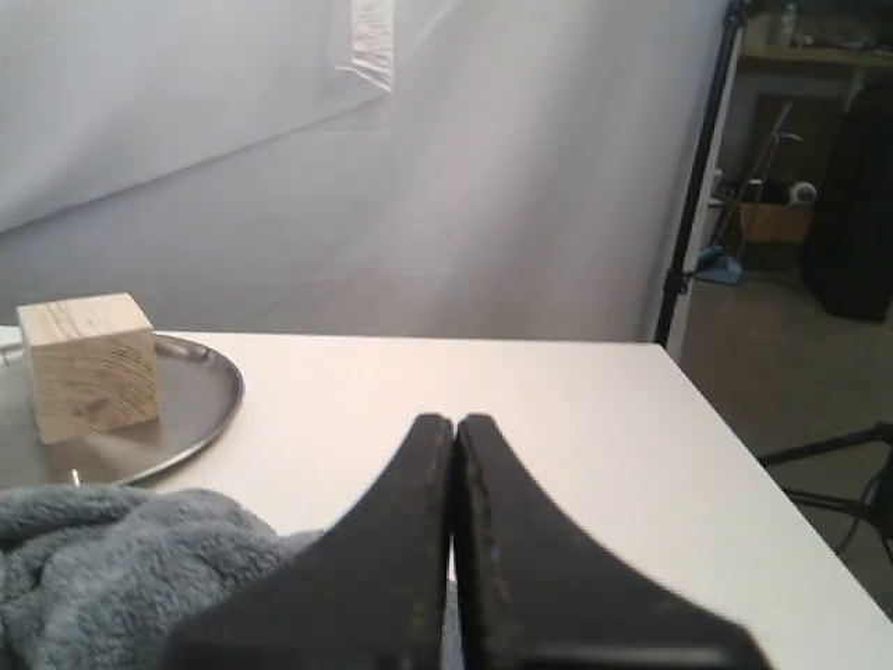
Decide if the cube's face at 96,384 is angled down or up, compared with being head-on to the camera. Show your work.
Normal (right, down, forward): x=0.57, y=0.36, z=-0.74
Result: down
